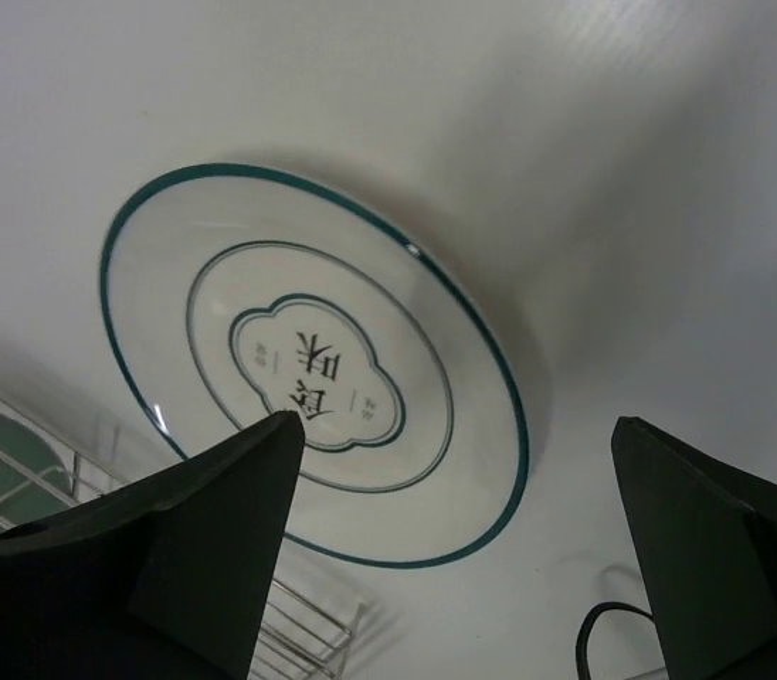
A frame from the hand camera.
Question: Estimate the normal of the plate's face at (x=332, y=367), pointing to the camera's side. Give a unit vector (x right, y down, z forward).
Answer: (-0.43, 0.51, -0.75)

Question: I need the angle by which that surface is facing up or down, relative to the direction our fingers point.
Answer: up by 16°

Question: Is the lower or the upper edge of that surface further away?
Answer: lower

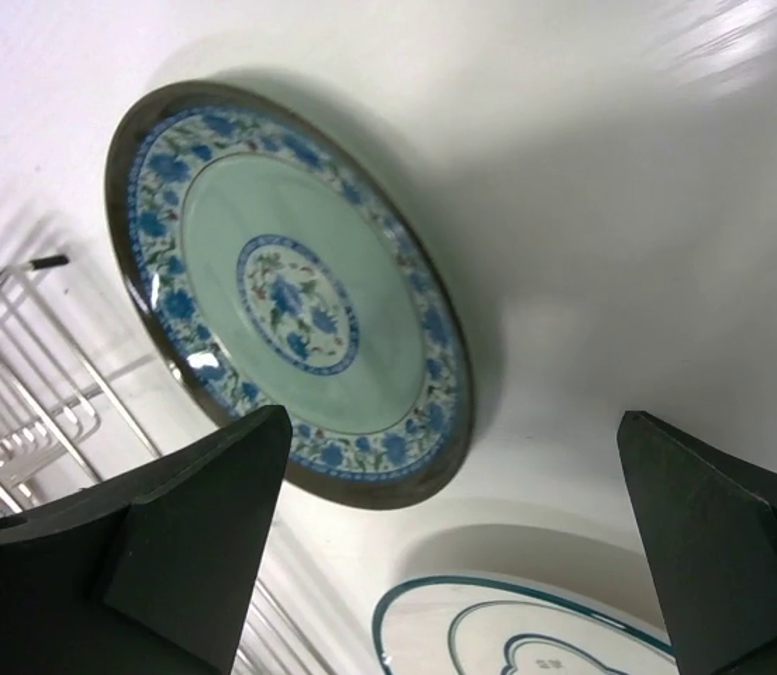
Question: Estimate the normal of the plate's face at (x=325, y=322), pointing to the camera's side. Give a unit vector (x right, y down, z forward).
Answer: (-0.54, 0.43, -0.73)

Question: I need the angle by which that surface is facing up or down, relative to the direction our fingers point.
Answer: up by 20°

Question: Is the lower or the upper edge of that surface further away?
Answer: lower

